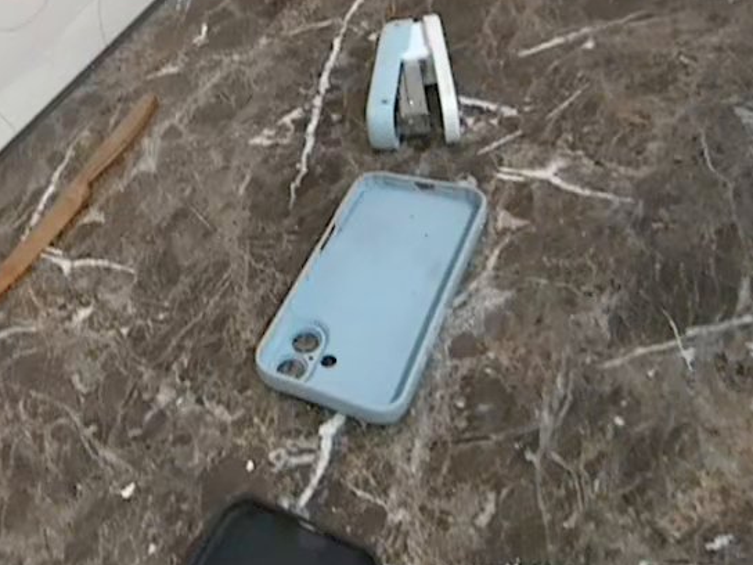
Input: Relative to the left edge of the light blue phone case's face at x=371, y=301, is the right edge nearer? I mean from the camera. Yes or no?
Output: yes
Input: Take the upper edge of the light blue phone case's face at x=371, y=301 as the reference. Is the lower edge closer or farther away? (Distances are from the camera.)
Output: closer
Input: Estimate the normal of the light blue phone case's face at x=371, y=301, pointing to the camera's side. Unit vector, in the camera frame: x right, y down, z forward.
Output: (-0.10, -0.71, -0.70)
